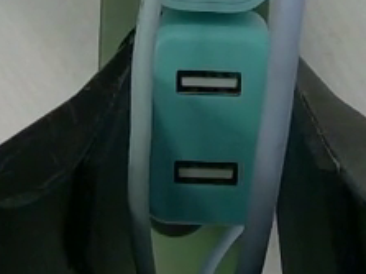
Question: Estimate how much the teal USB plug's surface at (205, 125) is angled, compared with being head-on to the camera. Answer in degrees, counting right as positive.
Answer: -2

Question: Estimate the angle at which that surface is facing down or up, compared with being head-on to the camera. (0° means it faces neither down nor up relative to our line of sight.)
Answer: Down by 16°

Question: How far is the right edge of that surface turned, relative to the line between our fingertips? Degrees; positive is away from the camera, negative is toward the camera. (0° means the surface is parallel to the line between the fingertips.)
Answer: -1

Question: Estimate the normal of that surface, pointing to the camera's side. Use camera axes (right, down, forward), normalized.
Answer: x=-0.06, y=0.28, z=-0.96

